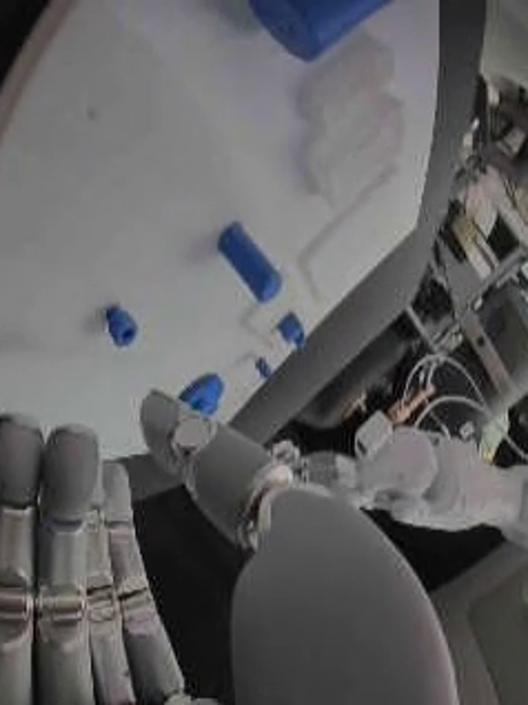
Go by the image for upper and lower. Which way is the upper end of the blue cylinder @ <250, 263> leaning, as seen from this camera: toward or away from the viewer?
away from the viewer
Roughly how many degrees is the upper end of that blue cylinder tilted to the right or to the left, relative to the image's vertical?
to the left by 37 deg
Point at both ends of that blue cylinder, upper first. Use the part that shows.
<224, 230> and <274, 297>
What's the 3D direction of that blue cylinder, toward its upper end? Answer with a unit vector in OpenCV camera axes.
x=-0.57, y=-0.76, z=0.32
